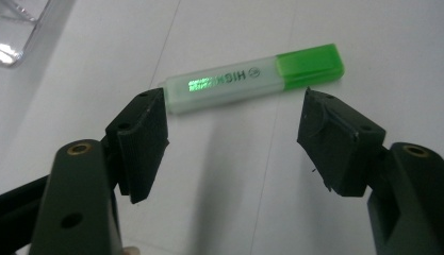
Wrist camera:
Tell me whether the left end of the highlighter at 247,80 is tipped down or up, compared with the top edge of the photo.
Down.

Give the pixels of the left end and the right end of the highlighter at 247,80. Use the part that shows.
163,99 and 342,59

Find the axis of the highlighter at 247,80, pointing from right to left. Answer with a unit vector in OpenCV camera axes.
(-0.98, 0.22, 0.01)

